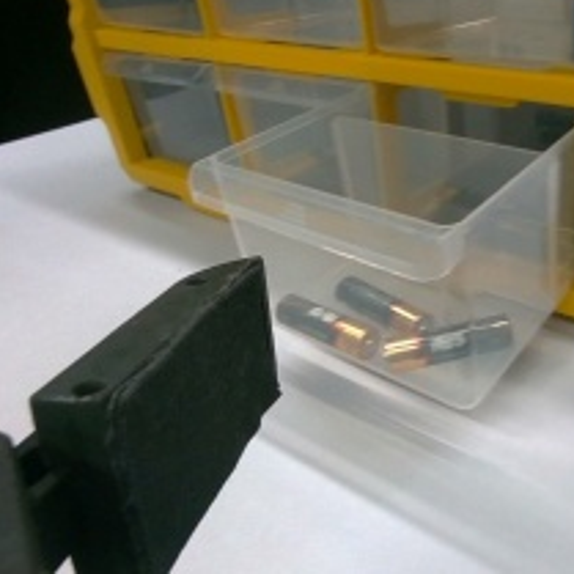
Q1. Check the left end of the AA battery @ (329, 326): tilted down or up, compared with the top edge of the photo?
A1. Up.

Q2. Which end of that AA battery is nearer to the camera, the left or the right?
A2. Right.

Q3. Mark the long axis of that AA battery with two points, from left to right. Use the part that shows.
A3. (278, 304) and (378, 348)

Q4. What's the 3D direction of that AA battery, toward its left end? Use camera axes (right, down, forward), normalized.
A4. [-0.72, -0.33, 0.61]

